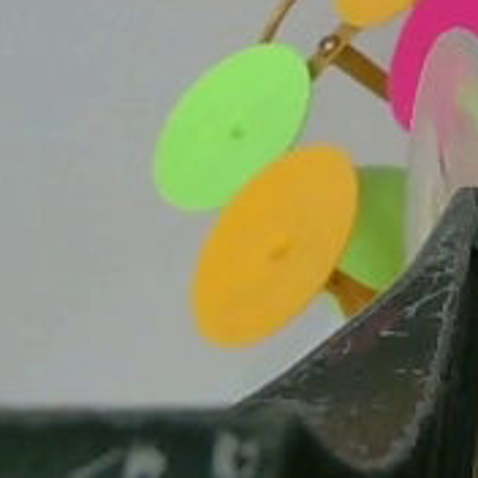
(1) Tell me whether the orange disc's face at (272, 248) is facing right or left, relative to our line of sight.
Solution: left
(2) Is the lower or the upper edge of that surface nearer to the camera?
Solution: the lower edge
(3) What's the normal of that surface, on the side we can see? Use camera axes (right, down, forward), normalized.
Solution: x=-0.71, y=-0.46, z=-0.53
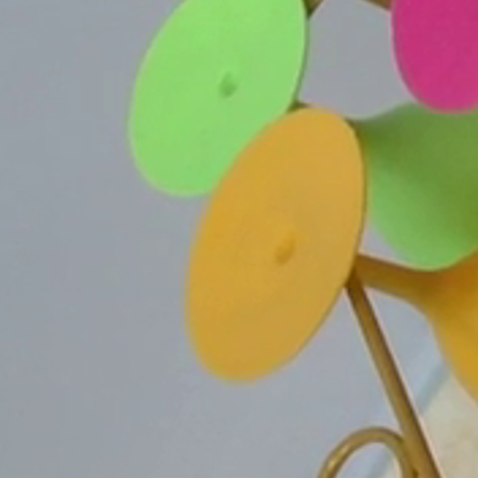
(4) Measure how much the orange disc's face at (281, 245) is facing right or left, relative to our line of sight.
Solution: left by 58°
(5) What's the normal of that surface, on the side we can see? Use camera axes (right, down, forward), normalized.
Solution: x=-0.83, y=-0.26, z=-0.49
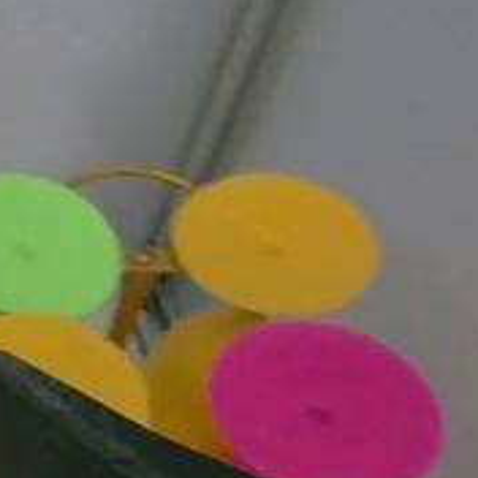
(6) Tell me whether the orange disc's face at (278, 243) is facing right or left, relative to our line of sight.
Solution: right
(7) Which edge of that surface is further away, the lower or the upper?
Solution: the upper edge
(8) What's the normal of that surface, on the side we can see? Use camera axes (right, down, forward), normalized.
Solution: x=0.18, y=-0.64, z=-0.75
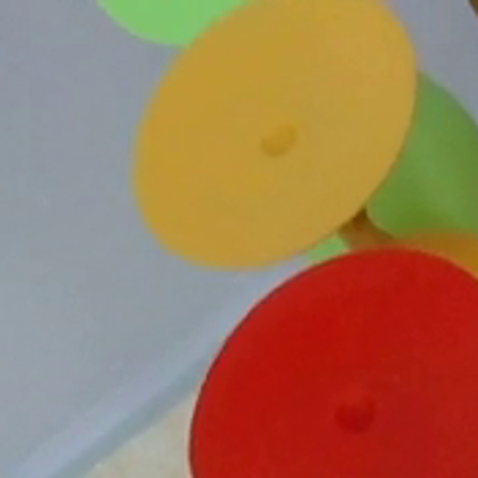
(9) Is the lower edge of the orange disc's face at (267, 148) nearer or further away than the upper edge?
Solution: nearer
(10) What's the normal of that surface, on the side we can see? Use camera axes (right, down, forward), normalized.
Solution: x=-0.49, y=-0.54, z=-0.68
